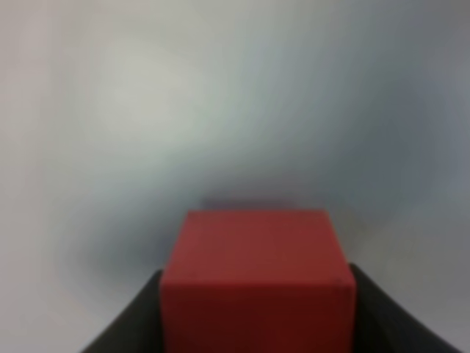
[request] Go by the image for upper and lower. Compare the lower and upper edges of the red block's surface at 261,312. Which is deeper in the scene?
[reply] Lower.
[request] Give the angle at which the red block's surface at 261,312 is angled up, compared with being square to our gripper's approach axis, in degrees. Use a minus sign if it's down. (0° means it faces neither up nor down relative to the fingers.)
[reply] 8
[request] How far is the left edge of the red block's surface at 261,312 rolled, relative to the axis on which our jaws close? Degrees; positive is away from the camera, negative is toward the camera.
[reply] 2
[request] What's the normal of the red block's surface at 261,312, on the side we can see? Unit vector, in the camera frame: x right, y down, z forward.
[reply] x=-0.03, y=0.24, z=-0.97
